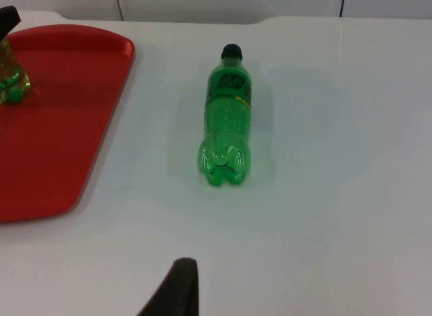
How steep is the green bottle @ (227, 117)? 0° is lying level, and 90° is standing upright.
5°

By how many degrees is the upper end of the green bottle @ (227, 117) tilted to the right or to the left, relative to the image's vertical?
3° right

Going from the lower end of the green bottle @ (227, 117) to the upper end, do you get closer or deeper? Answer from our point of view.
deeper

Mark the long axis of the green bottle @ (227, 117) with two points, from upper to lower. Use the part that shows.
(231, 44) and (223, 185)

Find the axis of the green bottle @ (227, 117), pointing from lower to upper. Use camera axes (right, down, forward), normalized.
[0.06, -0.80, 0.60]

